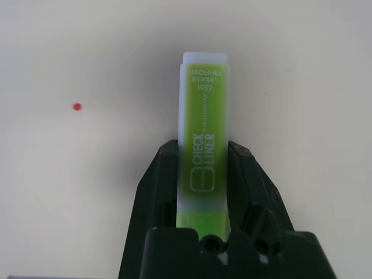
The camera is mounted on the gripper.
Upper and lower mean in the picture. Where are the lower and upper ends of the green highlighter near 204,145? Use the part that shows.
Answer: 200,239 and 208,52
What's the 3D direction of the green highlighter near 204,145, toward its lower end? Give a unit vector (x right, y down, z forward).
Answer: x=-0.04, y=1.00, z=-0.01
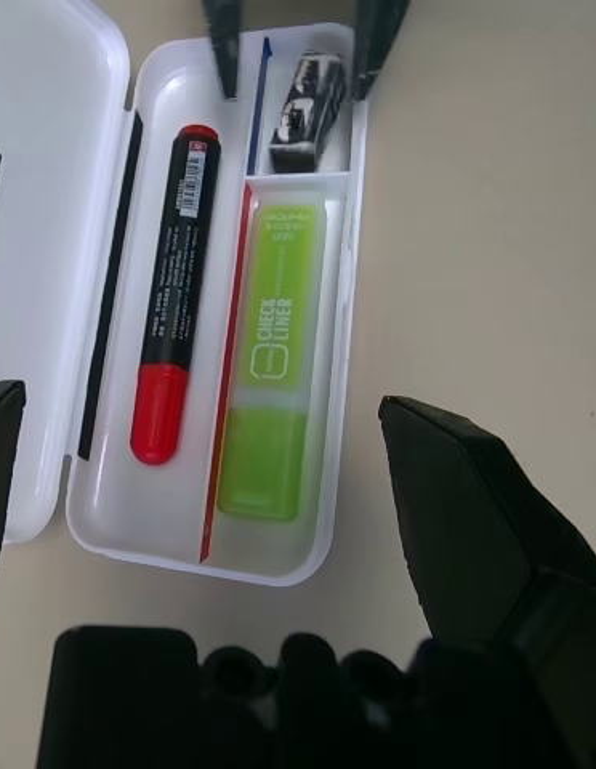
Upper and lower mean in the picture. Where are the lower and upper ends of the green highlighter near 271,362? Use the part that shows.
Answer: 254,517 and 289,202
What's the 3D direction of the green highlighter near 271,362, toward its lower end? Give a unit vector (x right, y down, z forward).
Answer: x=-0.10, y=0.97, z=-0.22
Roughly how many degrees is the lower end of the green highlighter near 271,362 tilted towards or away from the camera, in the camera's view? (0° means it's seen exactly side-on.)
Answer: towards the camera by 15 degrees
